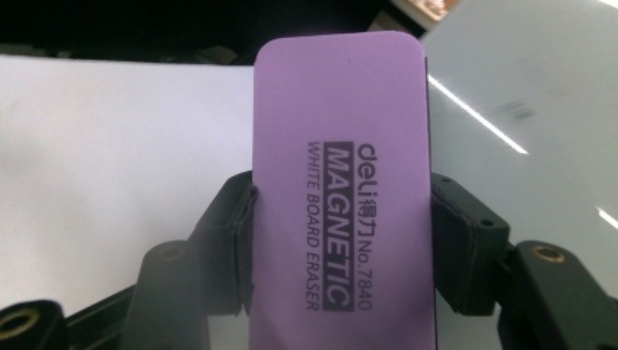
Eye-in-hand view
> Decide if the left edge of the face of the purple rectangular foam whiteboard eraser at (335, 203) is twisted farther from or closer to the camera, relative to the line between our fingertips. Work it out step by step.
Normal (right, down, forward): x=-0.14, y=-0.09, z=-0.99
Line between the fingertips: x=1.00, y=0.01, z=0.01
Result: Farther.
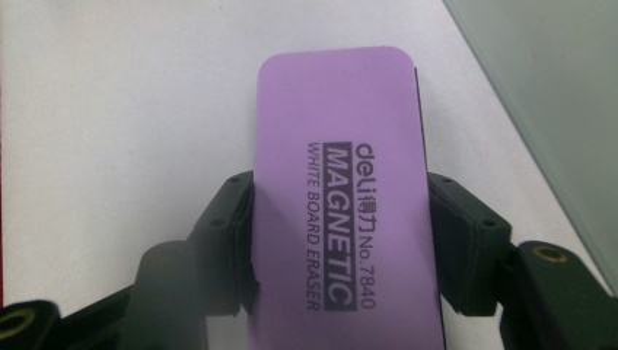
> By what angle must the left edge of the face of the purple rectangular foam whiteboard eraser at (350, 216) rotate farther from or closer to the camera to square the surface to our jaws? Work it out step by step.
Normal (right, down, forward): x=-0.08, y=-0.26, z=-0.96
Line between the fingertips: x=1.00, y=0.01, z=0.01
Result: Turn it closer to the camera by 5°.
